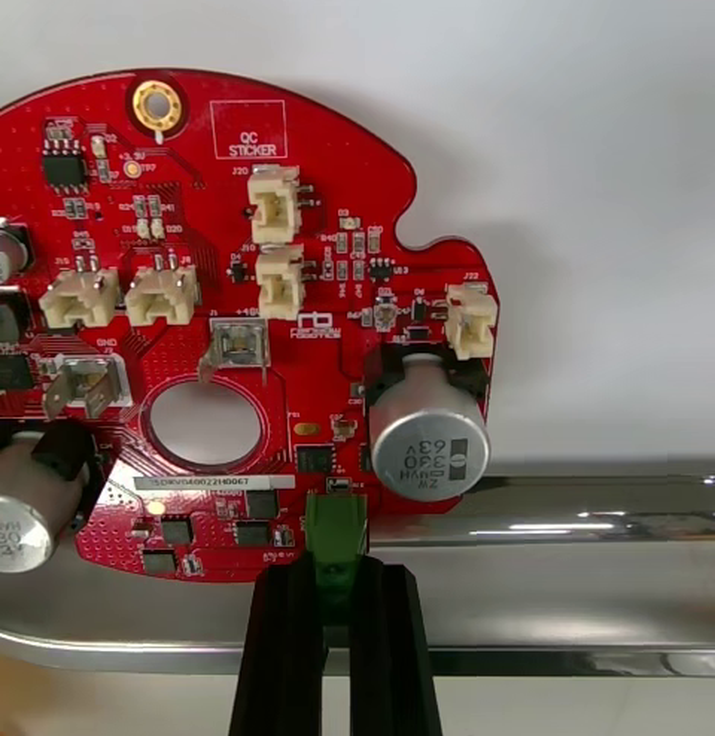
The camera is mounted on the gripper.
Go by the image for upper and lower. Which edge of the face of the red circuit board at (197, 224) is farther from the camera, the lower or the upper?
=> the lower edge
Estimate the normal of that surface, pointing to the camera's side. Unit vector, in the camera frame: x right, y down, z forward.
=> x=0.04, y=0.52, z=-0.85
